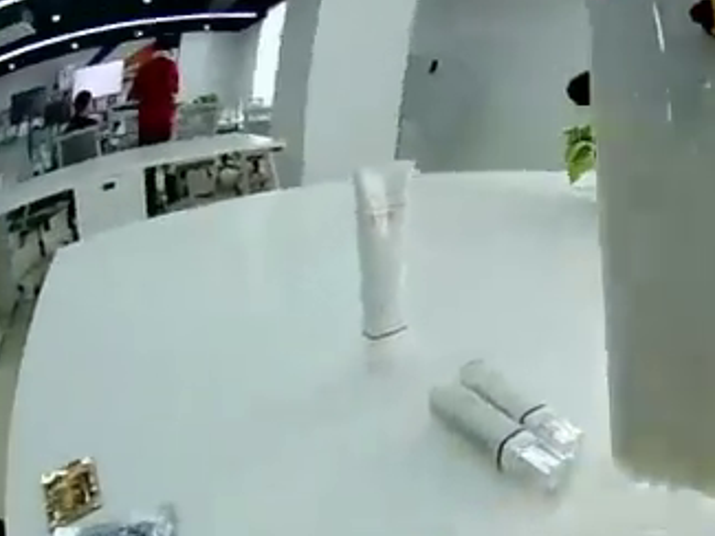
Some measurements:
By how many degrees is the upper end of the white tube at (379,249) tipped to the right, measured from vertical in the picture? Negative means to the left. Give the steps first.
Ends: upper (380,161); lower (383,338)
Result: -1
